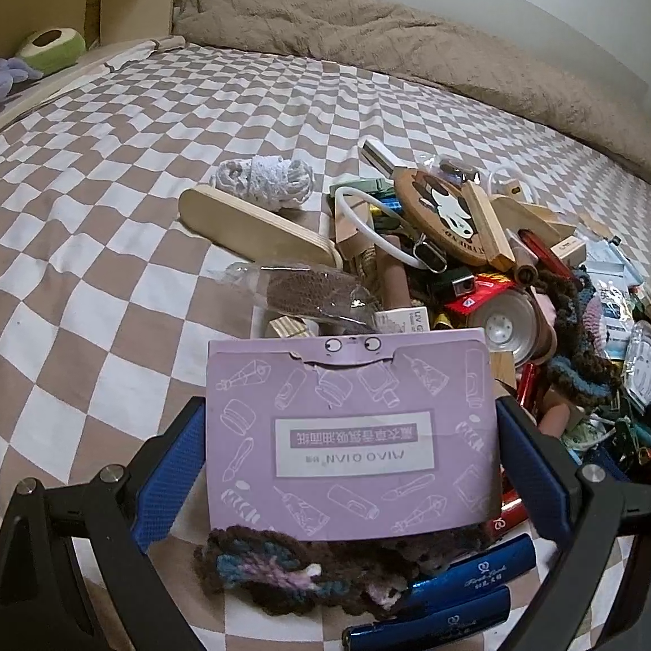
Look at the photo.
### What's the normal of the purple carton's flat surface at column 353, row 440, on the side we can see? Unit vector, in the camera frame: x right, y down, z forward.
x=-0.06, y=-0.33, z=-0.94

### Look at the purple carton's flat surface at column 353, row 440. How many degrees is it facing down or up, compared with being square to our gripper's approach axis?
38° up.

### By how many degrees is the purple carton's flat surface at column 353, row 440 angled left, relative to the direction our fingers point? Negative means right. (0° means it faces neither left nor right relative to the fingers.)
1

